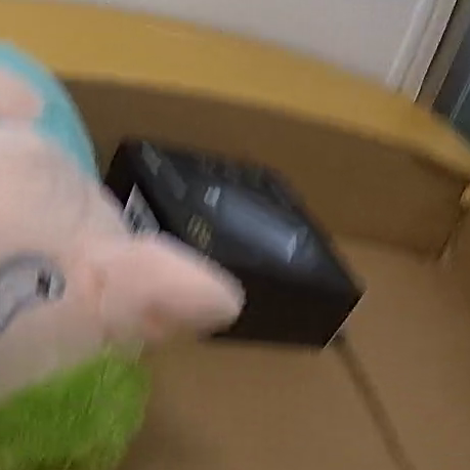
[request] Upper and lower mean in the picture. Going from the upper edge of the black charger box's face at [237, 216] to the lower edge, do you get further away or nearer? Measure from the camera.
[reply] nearer
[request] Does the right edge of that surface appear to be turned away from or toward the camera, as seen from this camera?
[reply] away
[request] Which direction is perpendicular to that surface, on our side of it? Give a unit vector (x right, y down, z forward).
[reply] (0.44, -0.77, -0.46)
